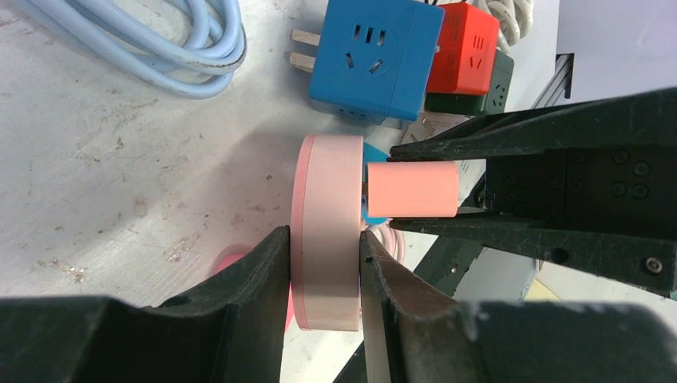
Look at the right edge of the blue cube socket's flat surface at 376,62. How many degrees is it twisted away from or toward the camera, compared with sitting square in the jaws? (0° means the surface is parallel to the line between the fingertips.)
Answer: Toward the camera by 1 degree
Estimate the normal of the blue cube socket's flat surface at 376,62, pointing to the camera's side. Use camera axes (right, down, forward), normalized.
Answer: [-0.03, 0.11, -0.99]
